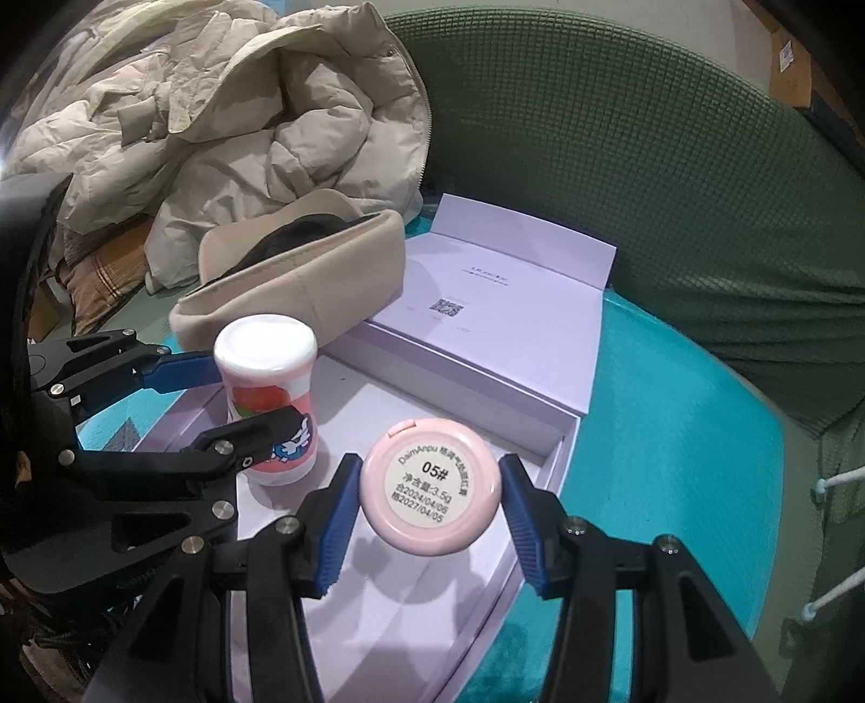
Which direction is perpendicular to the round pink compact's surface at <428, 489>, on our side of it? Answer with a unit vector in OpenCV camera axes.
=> [-0.10, -0.47, -0.88]
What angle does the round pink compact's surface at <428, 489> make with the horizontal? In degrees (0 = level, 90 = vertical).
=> 15°.
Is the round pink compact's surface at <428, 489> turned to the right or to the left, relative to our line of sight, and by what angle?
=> Left by 6°.
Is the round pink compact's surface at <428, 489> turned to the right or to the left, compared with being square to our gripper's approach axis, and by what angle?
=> Left by 8°.
